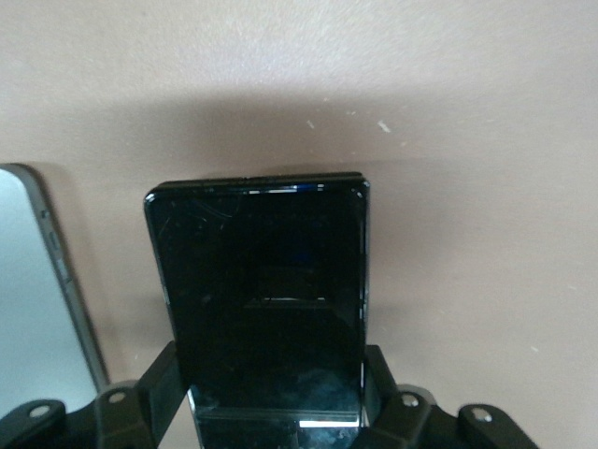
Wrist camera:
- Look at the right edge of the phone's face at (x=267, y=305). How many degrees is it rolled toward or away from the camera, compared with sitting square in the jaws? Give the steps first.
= Normal (right, down, forward): [-0.06, 0.34, -0.94]
Line between the fingertips: [1.00, -0.01, 0.00]
Result: 4 degrees toward the camera
